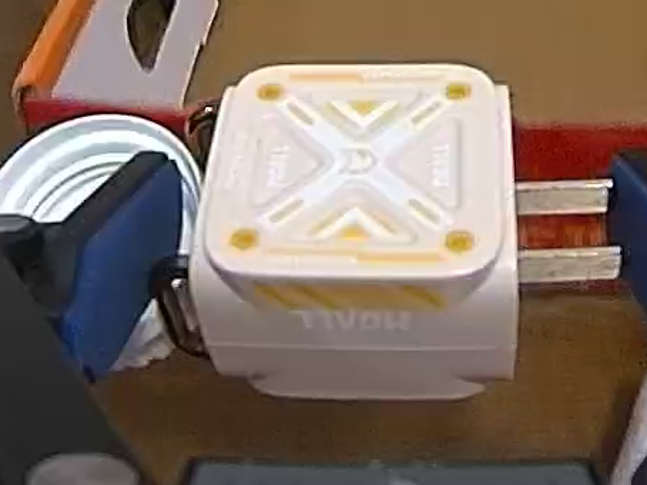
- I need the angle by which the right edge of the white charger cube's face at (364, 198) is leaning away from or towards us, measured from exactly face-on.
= Towards by 6°
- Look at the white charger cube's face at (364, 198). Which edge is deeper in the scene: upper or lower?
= Upper
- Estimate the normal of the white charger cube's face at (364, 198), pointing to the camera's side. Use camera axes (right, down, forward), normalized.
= [-0.10, -0.60, -0.79]
